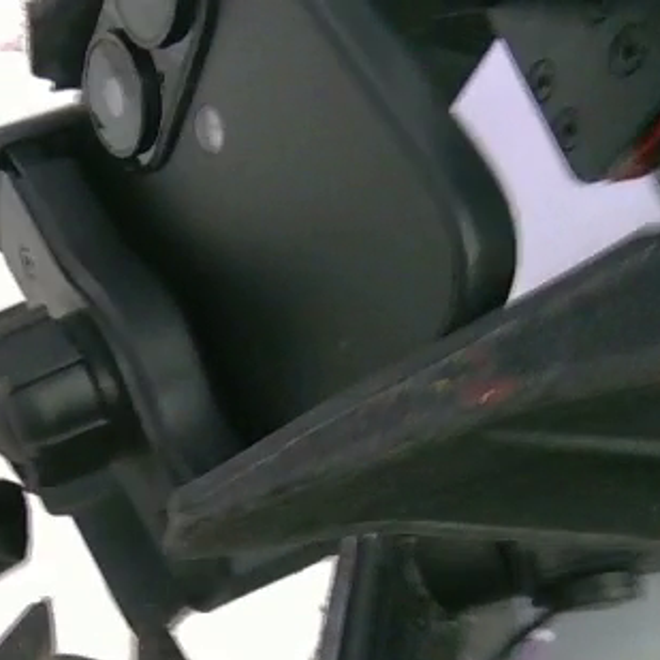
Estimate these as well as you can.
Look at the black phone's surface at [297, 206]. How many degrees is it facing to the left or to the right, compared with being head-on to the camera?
left by 50°
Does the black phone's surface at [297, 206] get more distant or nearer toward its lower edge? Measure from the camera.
more distant
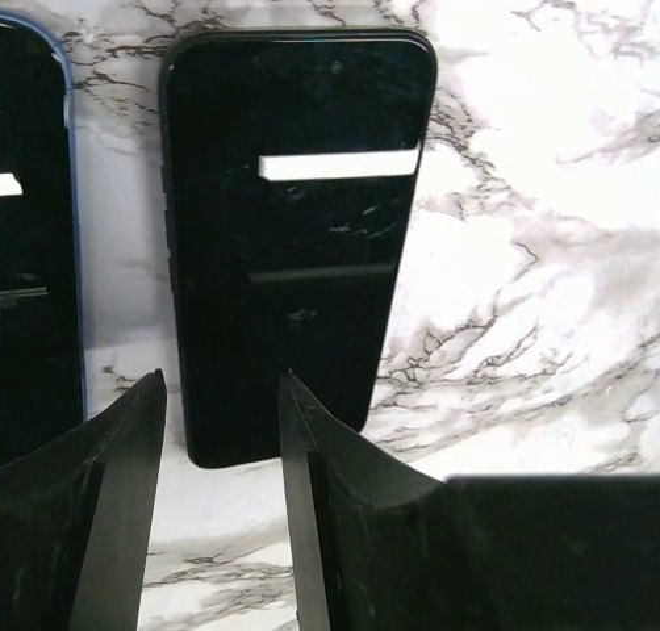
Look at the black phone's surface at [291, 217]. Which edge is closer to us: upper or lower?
upper
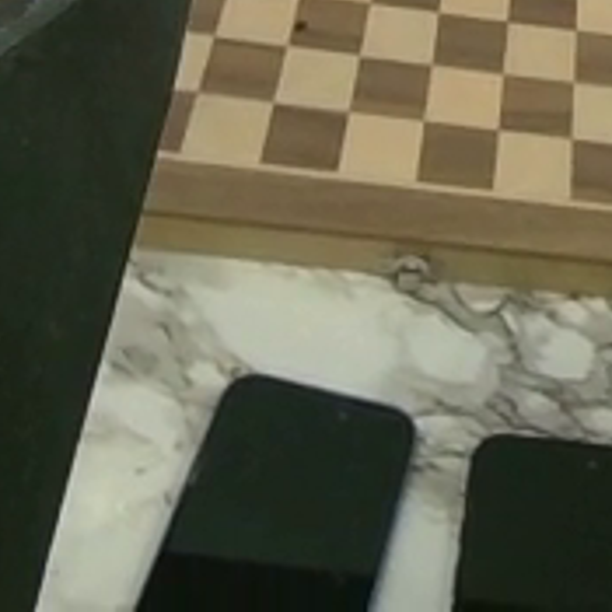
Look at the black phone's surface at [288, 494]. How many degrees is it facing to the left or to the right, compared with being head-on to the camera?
0°
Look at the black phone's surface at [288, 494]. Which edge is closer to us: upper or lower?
lower
